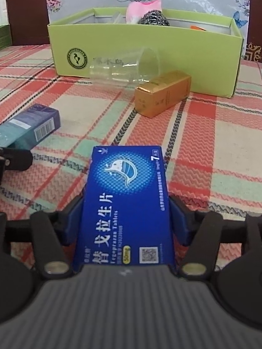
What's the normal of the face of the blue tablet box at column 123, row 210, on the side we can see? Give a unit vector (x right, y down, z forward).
x=-0.01, y=-0.69, z=-0.72

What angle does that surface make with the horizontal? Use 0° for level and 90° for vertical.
0 degrees

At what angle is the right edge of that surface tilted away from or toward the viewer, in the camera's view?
2 degrees toward

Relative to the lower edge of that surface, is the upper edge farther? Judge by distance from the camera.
yes

